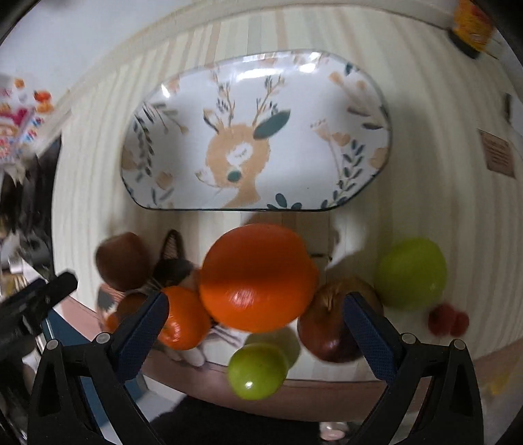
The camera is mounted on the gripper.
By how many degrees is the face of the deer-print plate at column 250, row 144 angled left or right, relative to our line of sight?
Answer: Left by 19°.
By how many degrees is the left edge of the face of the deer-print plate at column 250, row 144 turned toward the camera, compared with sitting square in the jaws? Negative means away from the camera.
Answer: -16
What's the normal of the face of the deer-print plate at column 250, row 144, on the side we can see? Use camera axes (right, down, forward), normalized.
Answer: (-0.25, 0.01, -0.97)
